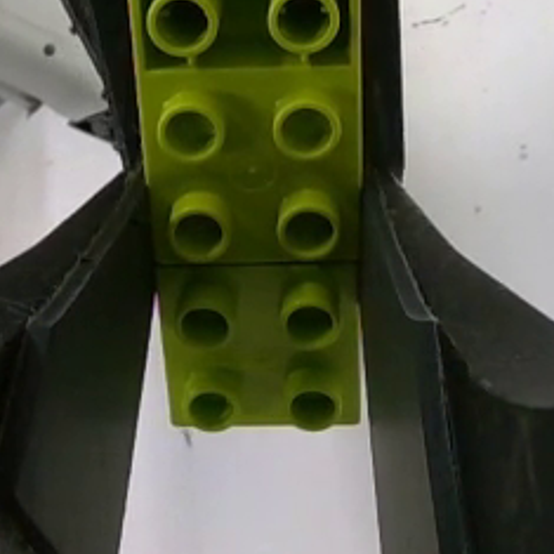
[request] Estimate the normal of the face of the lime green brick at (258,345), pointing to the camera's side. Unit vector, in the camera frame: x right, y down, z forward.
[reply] x=-0.03, y=0.55, z=-0.83
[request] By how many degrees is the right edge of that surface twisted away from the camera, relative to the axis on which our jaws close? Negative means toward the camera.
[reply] 0
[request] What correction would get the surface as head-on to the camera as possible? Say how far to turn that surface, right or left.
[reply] turn it 3 degrees right
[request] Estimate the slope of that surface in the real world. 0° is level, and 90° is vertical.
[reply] 66 degrees
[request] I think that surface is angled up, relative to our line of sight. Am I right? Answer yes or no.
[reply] no
